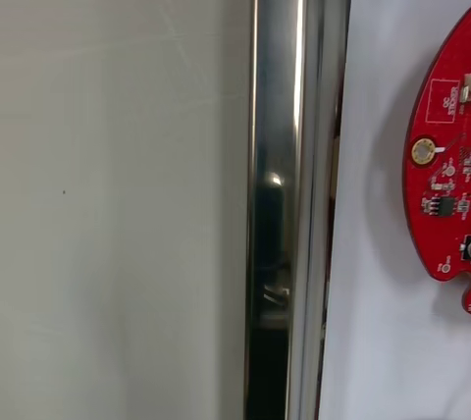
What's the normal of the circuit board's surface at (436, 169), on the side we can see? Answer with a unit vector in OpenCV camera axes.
[0.07, 0.03, -1.00]
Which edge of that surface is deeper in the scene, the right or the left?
The right edge
